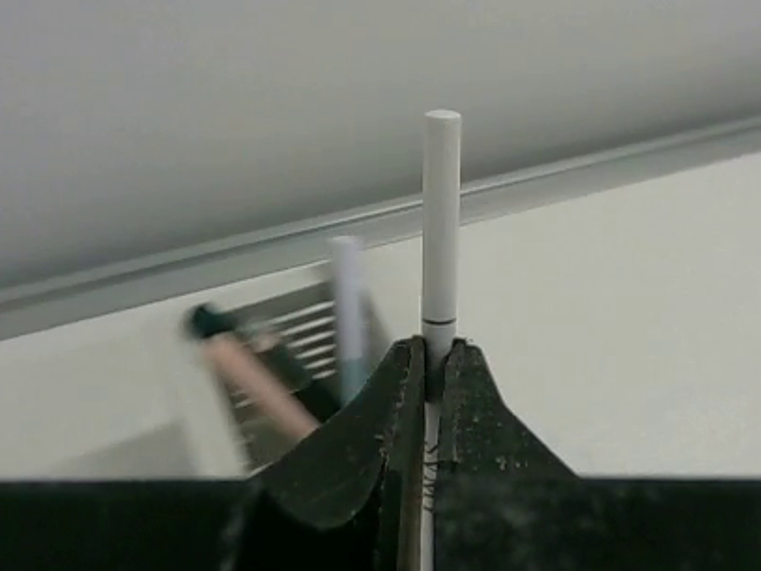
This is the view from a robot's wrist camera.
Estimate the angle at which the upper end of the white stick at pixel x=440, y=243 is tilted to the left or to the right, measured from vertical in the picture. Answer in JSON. {"direction": "right", "degrees": 2}
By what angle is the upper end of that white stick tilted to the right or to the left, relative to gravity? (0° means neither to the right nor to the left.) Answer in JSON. {"direction": "left", "degrees": 6}
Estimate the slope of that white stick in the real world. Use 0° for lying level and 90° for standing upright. 59°.
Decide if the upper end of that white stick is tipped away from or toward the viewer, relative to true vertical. Away.
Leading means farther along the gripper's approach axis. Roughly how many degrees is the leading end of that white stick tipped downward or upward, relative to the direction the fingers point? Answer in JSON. {"direction": "up", "degrees": 60}
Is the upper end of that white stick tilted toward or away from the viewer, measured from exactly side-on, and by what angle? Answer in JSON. {"direction": "toward", "degrees": 18}
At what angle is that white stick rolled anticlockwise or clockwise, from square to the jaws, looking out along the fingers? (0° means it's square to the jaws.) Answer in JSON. {"direction": "clockwise", "degrees": 3}
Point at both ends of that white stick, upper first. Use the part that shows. x=444, y=111 and x=437, y=375
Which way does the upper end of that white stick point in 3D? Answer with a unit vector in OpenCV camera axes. (0.00, -0.93, -0.36)
